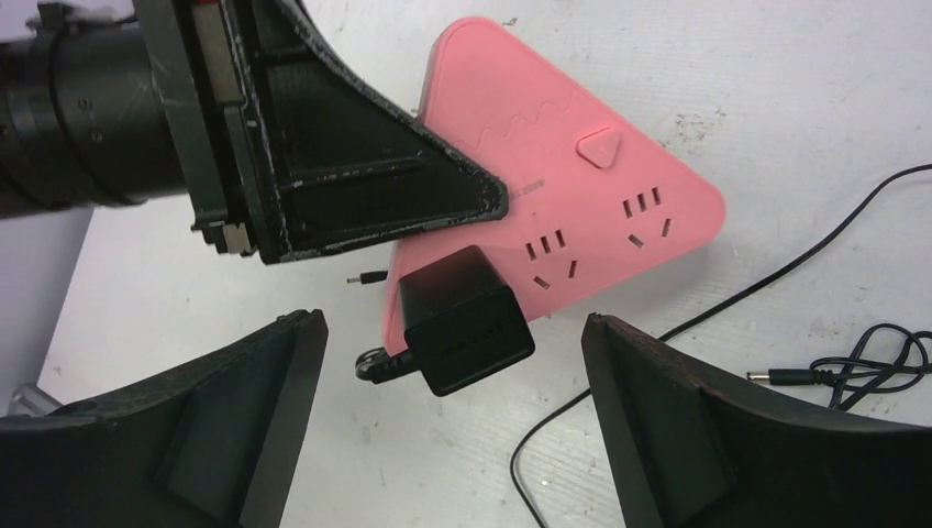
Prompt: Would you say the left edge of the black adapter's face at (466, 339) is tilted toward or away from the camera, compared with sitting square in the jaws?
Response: Toward.

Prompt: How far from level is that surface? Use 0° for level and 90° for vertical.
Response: 41 degrees.

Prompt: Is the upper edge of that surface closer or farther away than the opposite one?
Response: Closer.

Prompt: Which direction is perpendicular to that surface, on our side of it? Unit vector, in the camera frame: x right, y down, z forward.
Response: (0.17, 0.20, -0.96)

